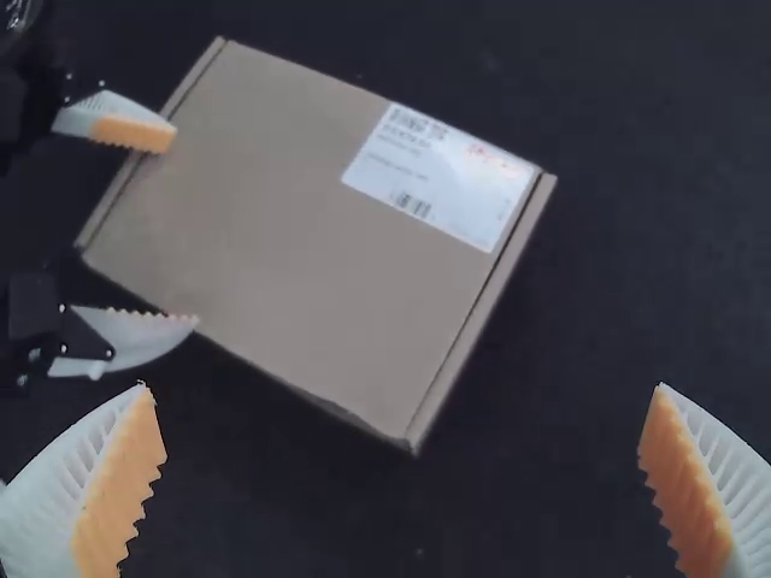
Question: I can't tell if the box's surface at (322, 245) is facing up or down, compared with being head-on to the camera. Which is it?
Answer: Up

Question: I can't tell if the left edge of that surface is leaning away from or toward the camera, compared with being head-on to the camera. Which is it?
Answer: Away from the camera

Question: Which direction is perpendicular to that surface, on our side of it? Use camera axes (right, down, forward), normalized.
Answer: [-0.11, -0.28, -0.95]

